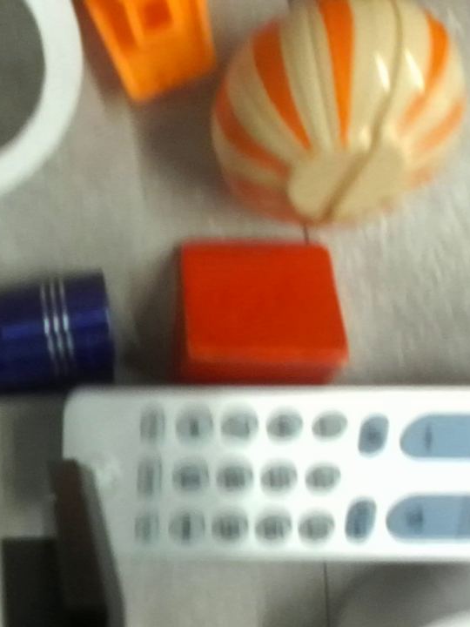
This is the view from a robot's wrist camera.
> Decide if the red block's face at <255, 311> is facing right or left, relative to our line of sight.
right
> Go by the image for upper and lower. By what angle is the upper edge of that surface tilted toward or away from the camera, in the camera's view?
away by 37 degrees
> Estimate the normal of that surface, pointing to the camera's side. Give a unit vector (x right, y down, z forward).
[0.14, -0.59, -0.79]
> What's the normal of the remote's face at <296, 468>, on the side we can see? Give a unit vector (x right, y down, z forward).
[0.18, 0.17, -0.97]
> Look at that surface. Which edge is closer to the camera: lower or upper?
upper
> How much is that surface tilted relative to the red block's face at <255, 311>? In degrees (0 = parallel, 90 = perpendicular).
46 degrees
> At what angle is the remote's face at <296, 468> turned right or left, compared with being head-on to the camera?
right by 14 degrees
